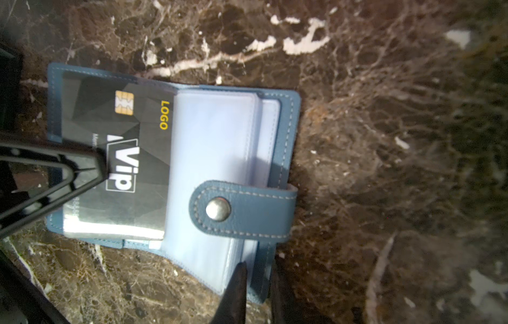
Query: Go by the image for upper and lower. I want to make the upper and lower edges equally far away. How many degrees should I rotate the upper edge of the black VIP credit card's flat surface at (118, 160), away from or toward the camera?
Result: Turn it away from the camera by 8 degrees.
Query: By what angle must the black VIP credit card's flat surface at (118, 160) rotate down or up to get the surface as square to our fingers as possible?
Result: Turn it down by 18 degrees.
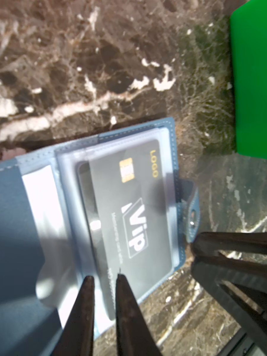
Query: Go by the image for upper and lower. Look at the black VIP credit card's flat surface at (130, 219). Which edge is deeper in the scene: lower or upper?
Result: The lower edge.
